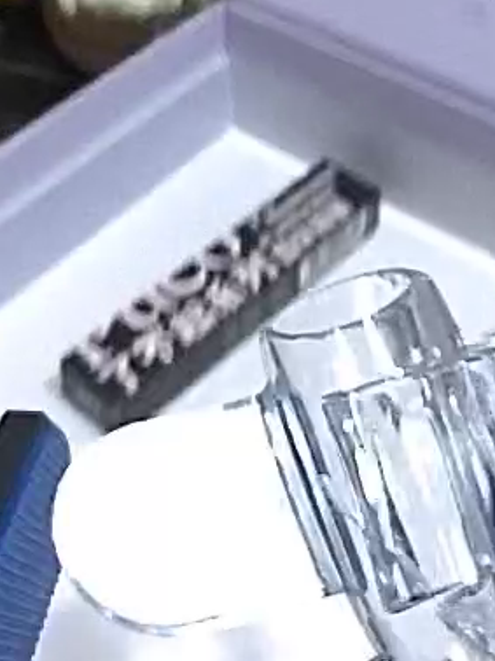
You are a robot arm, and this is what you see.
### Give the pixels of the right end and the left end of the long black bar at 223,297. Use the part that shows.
369,180 and 76,413

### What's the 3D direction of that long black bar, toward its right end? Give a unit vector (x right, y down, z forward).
x=0.68, y=-0.57, z=0.45

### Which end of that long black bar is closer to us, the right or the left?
the left end

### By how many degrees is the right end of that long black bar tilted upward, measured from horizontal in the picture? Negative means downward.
39

